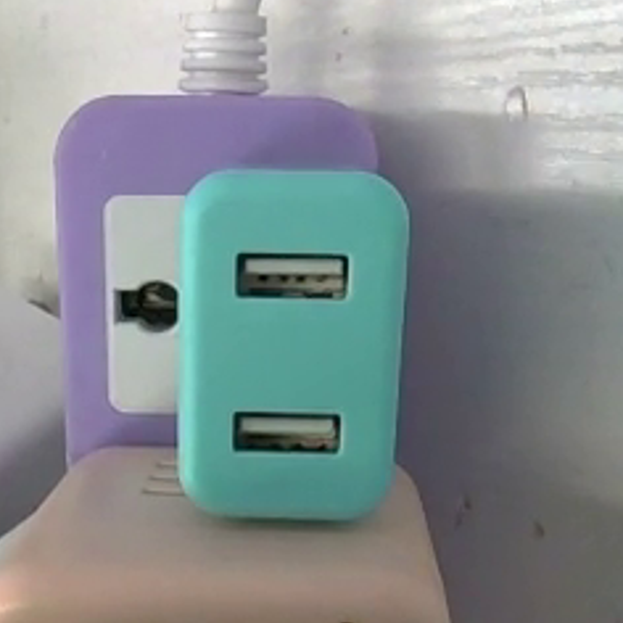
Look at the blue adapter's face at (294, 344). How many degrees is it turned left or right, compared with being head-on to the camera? left by 2°
